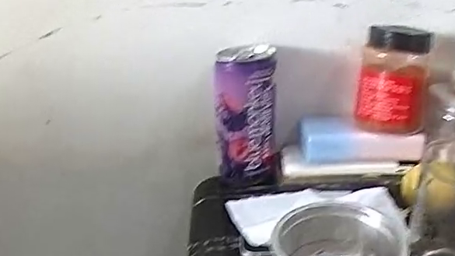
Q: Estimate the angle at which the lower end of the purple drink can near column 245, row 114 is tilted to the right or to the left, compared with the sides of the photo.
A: 0°.
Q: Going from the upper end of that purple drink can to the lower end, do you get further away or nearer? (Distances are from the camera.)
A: Further away.
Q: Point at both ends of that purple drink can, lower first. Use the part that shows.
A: column 246, row 184 and column 246, row 44
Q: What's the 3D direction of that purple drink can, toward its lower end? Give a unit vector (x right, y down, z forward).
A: [0.06, 0.92, 0.39]
